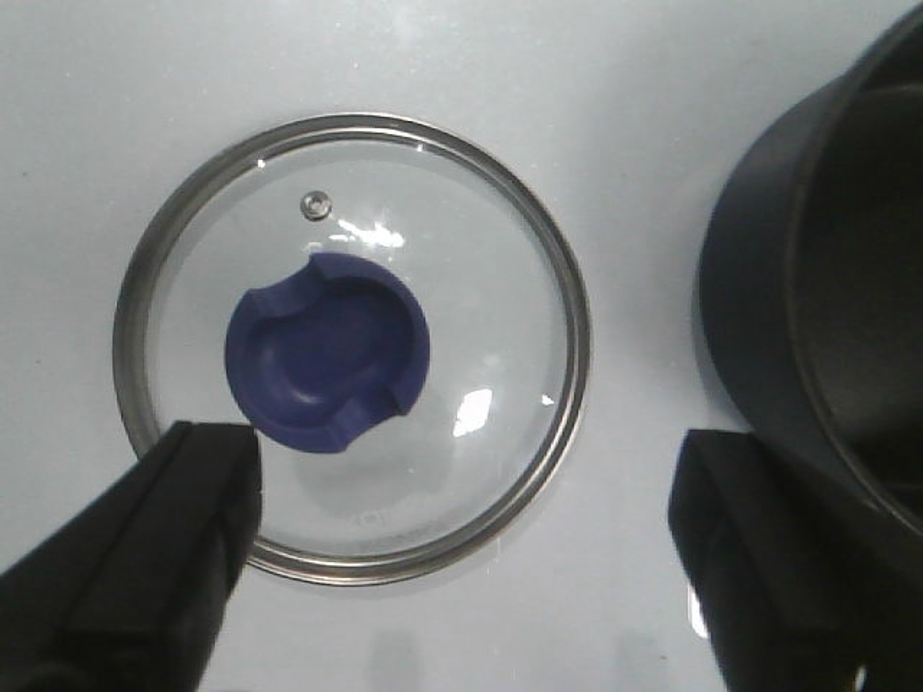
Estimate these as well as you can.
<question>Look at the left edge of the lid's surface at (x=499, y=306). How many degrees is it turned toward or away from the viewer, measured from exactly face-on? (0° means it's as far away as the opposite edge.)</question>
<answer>3° toward</answer>
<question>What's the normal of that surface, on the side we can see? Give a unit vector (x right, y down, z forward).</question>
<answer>x=0.00, y=0.03, z=-1.00</answer>
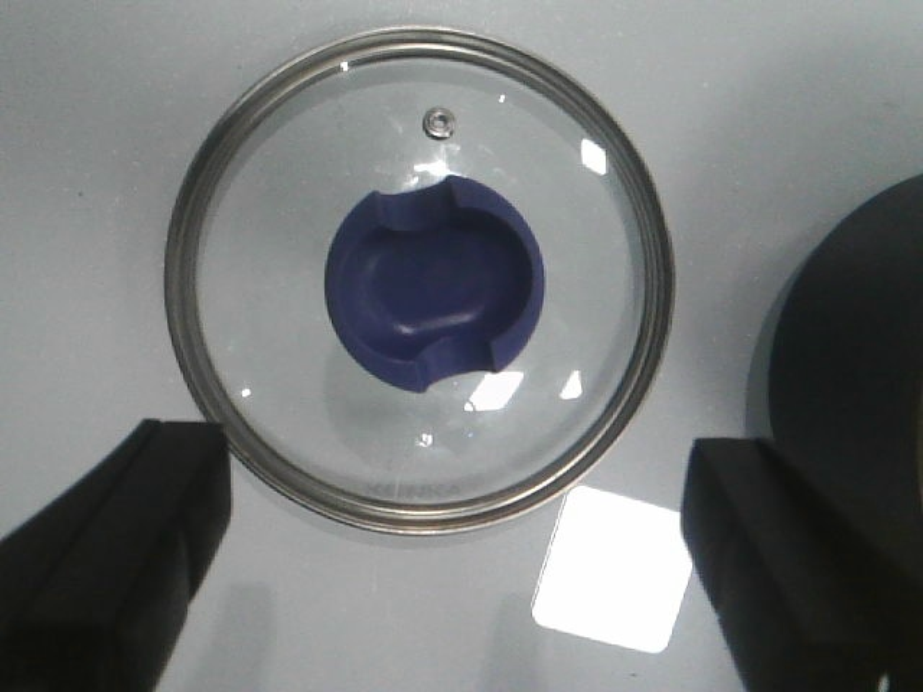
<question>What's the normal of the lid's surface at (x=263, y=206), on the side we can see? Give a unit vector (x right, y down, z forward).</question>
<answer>x=0.11, y=0.09, z=-0.99</answer>
